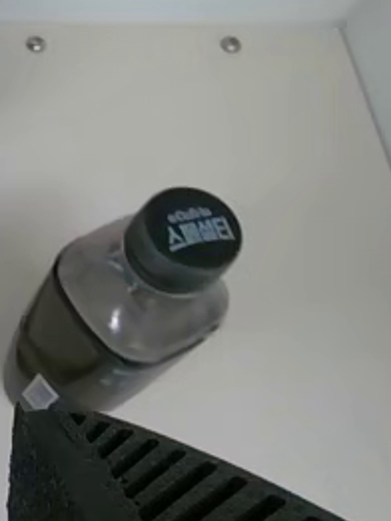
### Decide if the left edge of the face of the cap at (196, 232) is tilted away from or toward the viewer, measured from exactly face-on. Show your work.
Normal (right, down, forward): (0.41, -0.48, -0.78)
Result: Toward

